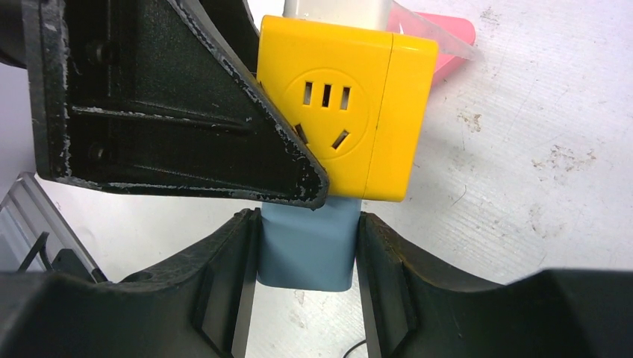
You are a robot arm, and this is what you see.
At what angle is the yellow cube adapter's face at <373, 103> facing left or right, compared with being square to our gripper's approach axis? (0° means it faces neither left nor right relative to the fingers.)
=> 0 degrees
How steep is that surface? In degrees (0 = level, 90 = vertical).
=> 38 degrees
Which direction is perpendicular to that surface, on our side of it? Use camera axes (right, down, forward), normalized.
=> (0.02, 0.28, -0.96)
